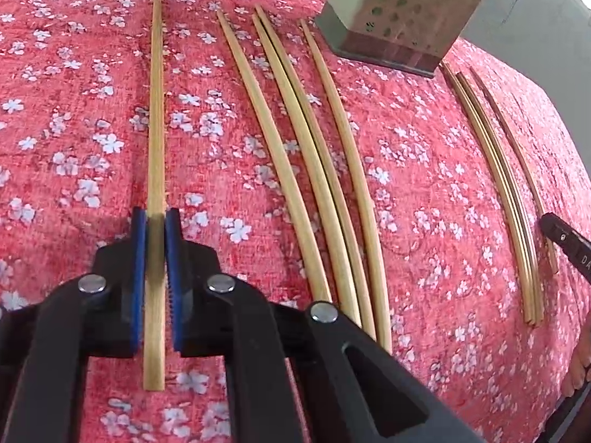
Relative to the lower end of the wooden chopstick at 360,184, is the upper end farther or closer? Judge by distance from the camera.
farther
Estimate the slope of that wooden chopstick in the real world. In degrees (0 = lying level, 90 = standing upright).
1 degree
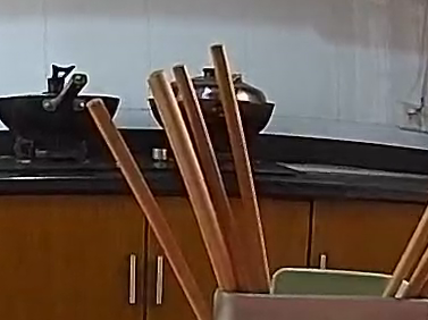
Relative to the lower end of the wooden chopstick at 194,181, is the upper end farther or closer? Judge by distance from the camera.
closer
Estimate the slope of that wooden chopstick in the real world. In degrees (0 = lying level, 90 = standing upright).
64 degrees
